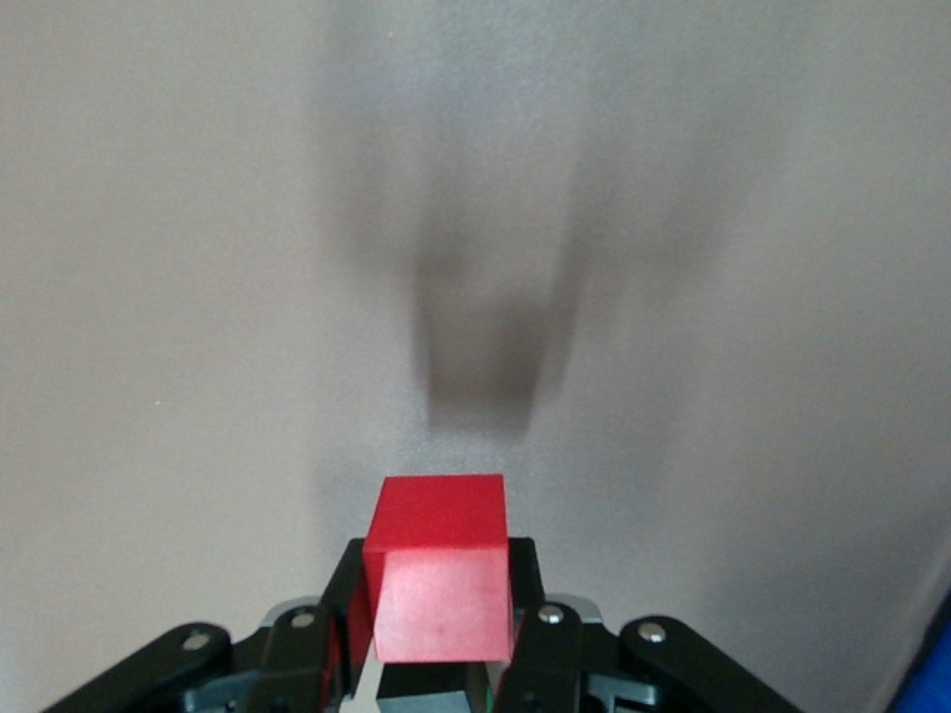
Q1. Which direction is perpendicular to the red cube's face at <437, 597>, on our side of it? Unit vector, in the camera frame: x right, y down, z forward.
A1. [-0.02, 0.16, -0.99]

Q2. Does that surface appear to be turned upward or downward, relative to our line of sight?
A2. down

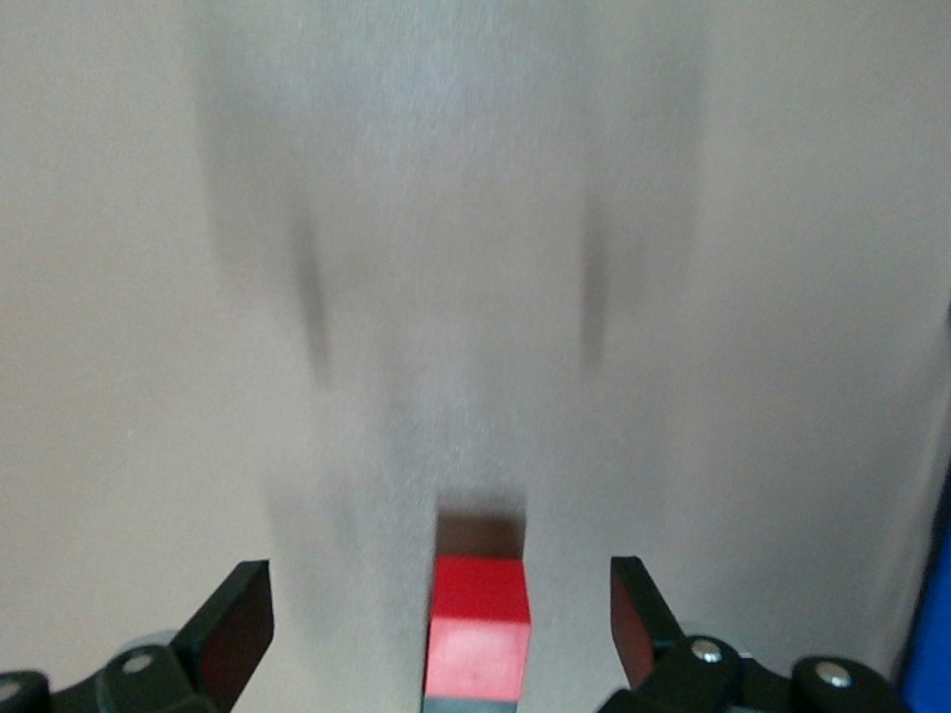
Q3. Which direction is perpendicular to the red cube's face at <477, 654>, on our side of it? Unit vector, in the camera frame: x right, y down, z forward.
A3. [0.02, 0.25, -0.97]

